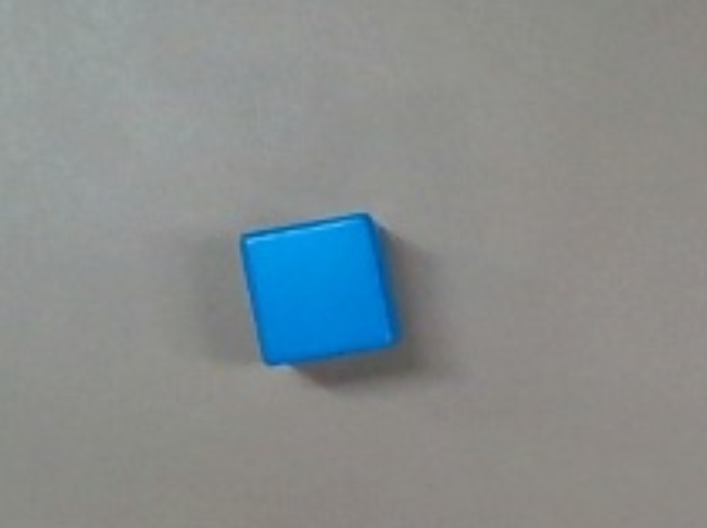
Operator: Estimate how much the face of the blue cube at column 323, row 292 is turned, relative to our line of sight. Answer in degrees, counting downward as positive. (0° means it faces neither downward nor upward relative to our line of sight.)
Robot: -2
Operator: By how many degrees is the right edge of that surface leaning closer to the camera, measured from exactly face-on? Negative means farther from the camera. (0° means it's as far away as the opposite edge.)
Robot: 5
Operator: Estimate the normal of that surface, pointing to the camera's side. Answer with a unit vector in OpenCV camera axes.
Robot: [-0.07, -0.05, -1.00]
